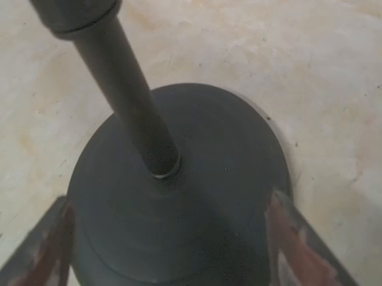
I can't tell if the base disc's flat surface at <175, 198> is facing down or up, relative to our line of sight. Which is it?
Up.

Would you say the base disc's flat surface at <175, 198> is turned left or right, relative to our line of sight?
Left.

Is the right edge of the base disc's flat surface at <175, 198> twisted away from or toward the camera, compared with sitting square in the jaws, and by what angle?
12 deg toward the camera.

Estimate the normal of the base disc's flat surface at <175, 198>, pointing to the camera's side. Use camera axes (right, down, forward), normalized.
x=-0.16, y=-0.55, z=-0.82

